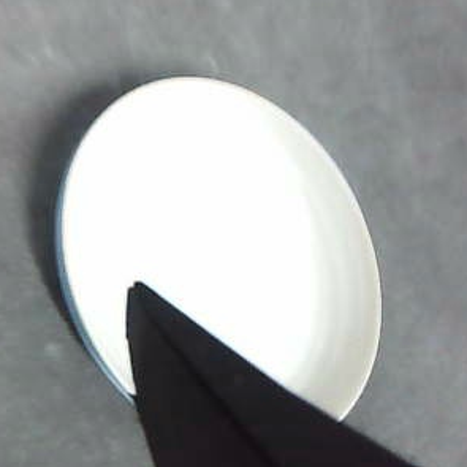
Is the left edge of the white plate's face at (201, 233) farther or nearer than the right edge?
nearer

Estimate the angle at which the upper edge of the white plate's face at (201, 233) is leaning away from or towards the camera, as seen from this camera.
10 degrees away from the camera

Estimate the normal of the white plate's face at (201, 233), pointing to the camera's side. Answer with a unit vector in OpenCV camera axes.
x=0.59, y=-0.15, z=-0.79

